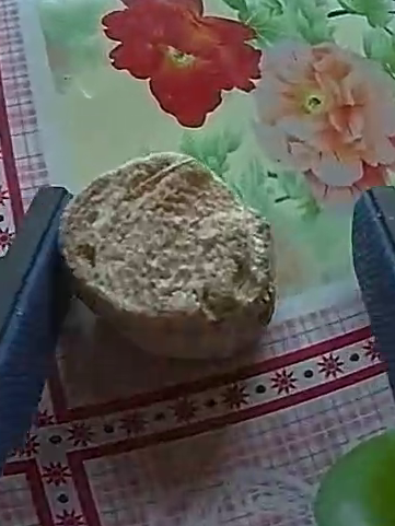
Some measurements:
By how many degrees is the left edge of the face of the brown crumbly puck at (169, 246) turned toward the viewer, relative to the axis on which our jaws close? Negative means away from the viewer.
2

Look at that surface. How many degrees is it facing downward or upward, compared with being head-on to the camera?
16° upward

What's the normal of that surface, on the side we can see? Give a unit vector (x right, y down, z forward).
x=0.02, y=-0.26, z=-0.97

